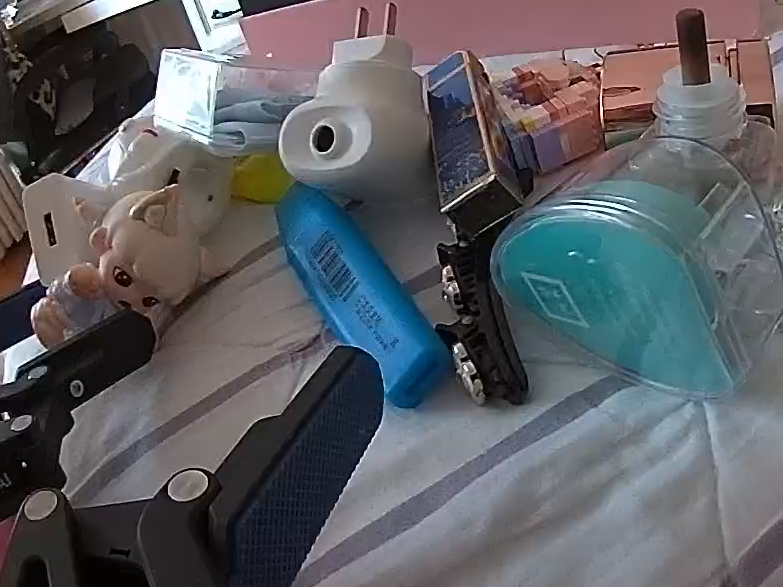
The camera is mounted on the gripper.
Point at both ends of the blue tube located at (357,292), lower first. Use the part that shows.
(433,391) and (288,188)
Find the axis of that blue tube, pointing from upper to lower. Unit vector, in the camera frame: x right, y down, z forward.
[0.44, 0.54, -0.72]
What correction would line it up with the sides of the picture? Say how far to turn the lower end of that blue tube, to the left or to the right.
turn it left by 35°
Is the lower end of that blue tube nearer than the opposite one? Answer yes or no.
yes
